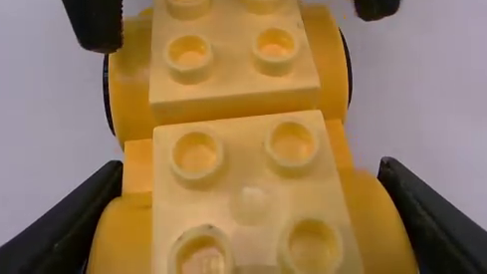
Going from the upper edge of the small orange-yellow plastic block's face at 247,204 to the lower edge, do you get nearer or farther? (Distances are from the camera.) Nearer.
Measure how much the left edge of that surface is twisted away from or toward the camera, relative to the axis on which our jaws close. 1° toward the camera.
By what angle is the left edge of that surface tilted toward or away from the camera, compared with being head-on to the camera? 0°.
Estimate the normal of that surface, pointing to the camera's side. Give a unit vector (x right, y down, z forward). [-0.01, -0.40, -0.92]
